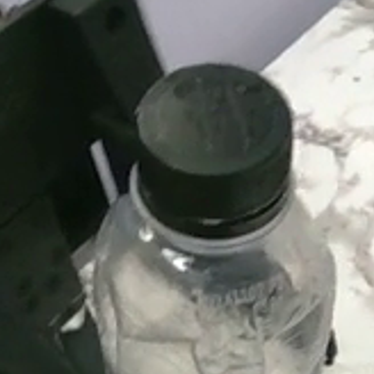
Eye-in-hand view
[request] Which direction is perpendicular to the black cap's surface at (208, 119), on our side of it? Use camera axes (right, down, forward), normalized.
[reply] [-0.01, -0.63, -0.78]
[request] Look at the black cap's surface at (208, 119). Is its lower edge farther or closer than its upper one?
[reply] Closer.
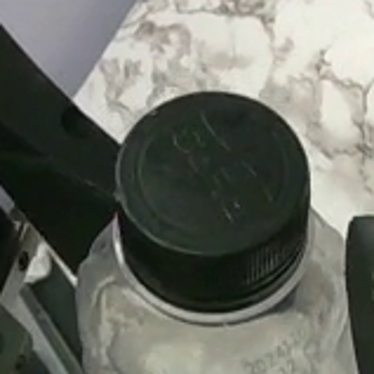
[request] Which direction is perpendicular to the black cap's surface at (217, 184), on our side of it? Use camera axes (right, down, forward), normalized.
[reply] [-0.01, -0.41, -0.91]
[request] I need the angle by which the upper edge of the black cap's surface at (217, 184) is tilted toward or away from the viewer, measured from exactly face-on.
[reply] Away from the viewer by 24°.
